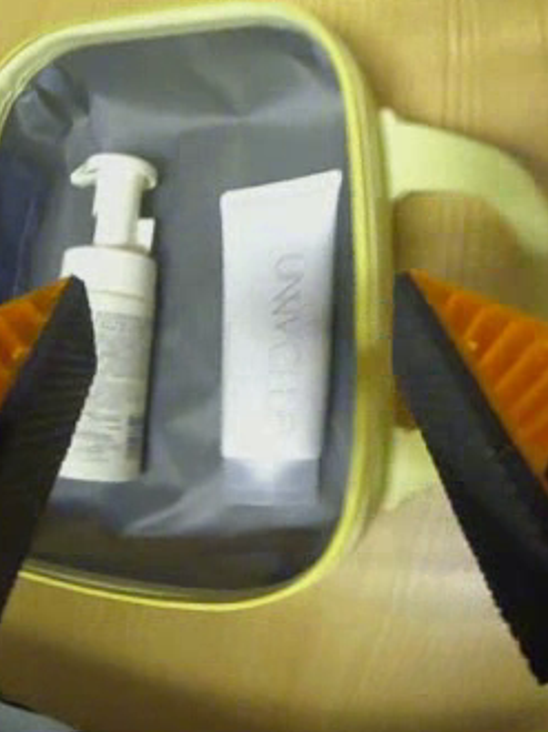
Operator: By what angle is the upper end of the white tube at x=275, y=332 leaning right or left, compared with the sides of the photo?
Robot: Right by 1°.
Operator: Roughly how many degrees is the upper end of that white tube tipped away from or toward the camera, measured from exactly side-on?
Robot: Away by 3°.
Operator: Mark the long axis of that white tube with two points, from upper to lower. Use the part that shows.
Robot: x=276, y=171 and x=271, y=489
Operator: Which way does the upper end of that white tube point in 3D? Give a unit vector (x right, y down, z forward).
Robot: (0.01, -1.00, -0.01)
